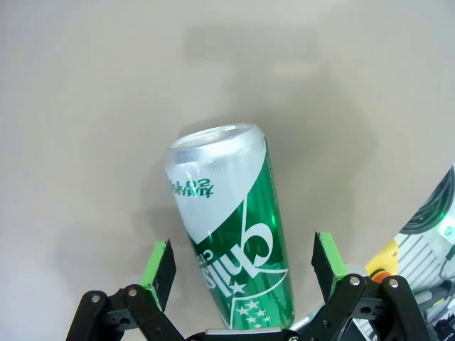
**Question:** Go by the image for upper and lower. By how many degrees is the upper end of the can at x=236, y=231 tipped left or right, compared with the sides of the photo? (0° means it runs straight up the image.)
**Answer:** 14 degrees left

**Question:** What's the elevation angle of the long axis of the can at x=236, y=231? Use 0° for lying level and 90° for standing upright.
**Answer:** 2 degrees

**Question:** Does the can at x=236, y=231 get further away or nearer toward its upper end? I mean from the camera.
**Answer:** nearer

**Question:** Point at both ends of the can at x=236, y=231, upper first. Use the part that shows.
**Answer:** x=211, y=128 and x=261, y=334

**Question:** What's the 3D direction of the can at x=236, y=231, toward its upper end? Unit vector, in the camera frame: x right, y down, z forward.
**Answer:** x=-0.22, y=-0.95, z=-0.24

